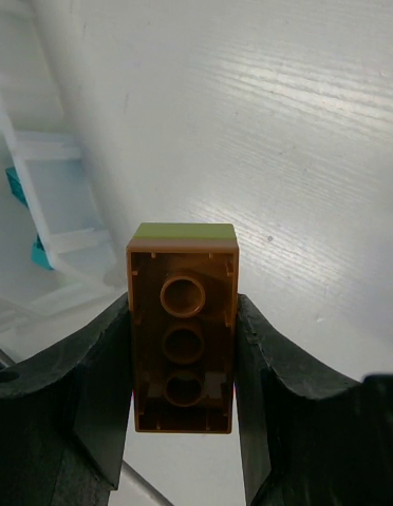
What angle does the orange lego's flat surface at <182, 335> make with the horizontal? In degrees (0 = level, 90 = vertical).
32°
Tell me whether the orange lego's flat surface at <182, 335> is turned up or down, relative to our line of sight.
down
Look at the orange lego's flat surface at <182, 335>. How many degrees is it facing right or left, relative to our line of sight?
left by 4°
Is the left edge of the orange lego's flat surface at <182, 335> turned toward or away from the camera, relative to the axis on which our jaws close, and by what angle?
0°
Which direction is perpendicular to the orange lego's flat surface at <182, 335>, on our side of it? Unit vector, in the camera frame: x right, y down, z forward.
x=-0.03, y=0.25, z=-0.97
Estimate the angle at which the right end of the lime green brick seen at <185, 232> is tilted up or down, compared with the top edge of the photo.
0°
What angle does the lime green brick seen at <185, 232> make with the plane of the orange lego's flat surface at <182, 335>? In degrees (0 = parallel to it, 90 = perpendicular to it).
2°
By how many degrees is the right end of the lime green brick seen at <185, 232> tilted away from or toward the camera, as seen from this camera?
toward by 1°
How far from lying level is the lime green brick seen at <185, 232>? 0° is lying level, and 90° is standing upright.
34°
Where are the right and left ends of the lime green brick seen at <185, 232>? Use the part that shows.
<236, 232> and <134, 232>
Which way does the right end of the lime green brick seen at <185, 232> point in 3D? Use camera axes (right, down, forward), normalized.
x=1.00, y=0.00, z=0.00
